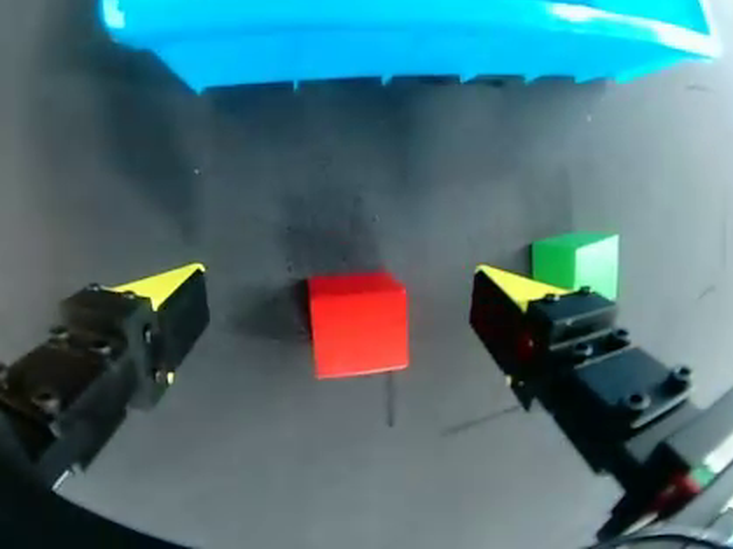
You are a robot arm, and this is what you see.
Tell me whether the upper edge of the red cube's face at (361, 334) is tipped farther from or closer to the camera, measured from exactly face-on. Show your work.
Normal (right, down, forward): x=0.18, y=0.21, z=-0.96
Result: closer to the camera
